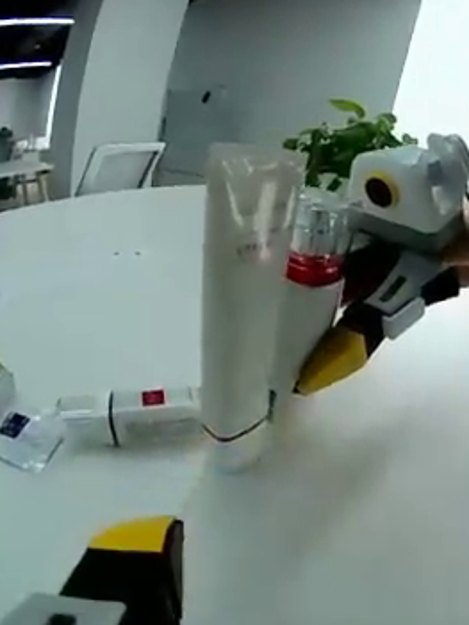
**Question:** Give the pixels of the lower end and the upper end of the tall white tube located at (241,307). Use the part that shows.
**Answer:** (235,469) and (260,146)

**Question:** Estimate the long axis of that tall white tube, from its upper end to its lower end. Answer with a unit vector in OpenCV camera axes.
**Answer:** x=-0.05, y=0.90, z=0.42

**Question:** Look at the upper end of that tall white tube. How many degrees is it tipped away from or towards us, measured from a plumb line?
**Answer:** 2 degrees away

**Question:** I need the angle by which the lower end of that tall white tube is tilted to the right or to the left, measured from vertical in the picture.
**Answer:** 4 degrees left

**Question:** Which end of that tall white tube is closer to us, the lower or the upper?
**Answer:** Upper

